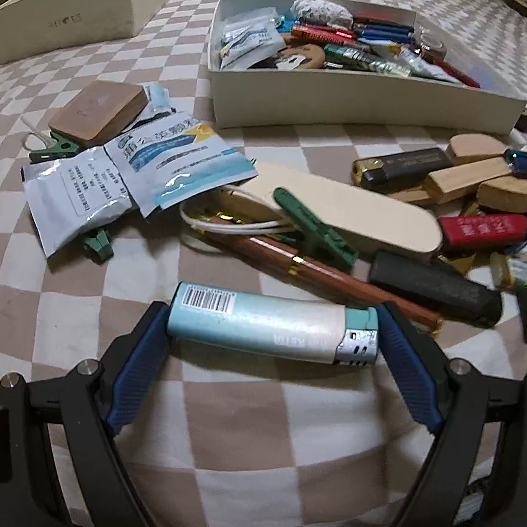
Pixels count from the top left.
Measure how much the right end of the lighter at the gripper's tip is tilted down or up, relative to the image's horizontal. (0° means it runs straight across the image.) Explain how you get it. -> Ends: right (380, 343); left (170, 304)
Result: 10 degrees down
